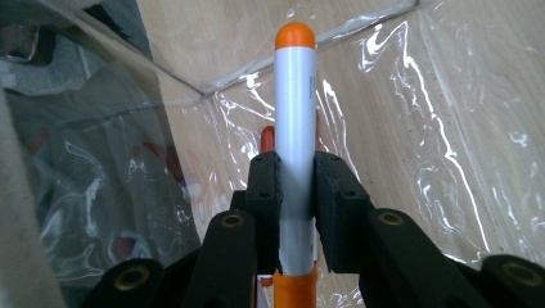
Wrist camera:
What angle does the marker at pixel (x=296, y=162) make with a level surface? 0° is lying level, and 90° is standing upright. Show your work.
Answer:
Ends: upper (x=294, y=23); lower (x=297, y=306)
Axis, lower to upper (right, down, forward): x=-0.01, y=-1.00, z=0.00
Up: x=-0.16, y=-0.02, z=-0.99
Result: 1°
